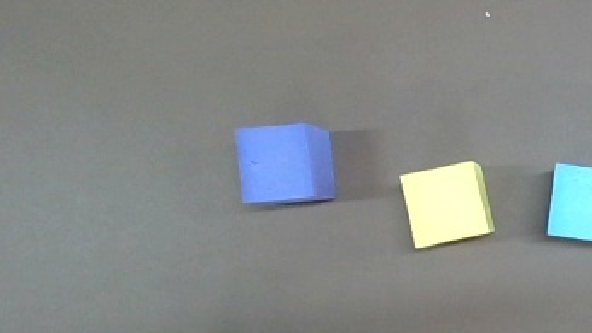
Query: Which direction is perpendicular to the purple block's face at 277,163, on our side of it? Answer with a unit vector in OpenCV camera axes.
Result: (-0.37, -0.06, -0.93)
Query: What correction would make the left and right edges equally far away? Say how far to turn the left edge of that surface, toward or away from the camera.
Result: turn it toward the camera by 23 degrees
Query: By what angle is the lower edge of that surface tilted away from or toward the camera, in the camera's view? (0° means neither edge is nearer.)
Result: toward the camera by 4 degrees
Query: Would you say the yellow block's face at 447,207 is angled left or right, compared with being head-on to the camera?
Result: left
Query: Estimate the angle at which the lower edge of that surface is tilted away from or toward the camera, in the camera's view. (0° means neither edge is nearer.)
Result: toward the camera by 2 degrees
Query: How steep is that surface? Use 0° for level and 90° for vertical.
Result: 1 degree
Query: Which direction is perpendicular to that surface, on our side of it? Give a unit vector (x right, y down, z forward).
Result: (-0.36, -0.08, -0.93)
